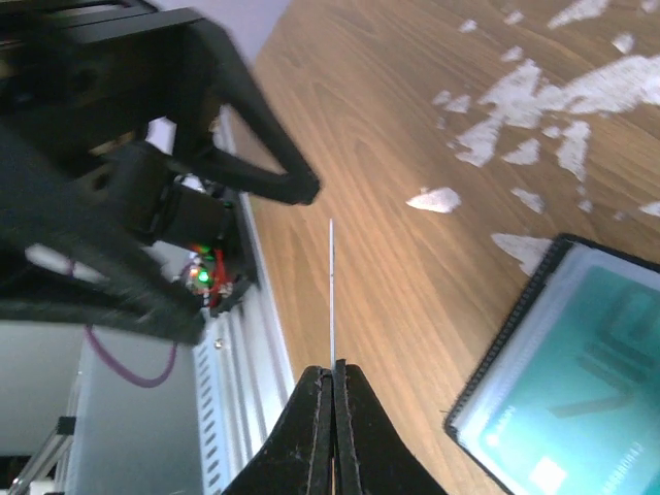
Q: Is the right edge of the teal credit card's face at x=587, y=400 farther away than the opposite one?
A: no
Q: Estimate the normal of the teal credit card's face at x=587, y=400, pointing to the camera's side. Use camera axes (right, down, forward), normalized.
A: x=-0.74, y=-0.31, z=-0.60
